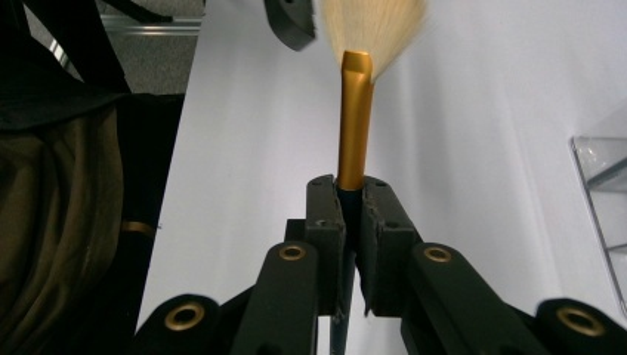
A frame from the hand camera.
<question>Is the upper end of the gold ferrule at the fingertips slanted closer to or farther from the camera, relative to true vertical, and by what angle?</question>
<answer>Farther from the camera by 37°.</answer>
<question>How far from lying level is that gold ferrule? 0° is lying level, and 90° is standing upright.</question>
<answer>53°.</answer>
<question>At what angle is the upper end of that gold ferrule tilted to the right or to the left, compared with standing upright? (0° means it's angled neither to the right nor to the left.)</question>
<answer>To the left by 7°.</answer>
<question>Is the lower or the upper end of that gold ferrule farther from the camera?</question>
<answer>The lower end.</answer>
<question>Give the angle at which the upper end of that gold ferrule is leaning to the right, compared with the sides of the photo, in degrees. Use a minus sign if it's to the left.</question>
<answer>4</answer>
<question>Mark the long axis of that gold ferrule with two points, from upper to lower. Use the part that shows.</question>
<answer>(359, 51) and (350, 189)</answer>
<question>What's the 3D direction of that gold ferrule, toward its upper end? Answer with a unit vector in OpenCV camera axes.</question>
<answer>[0.00, -0.88, -0.48]</answer>
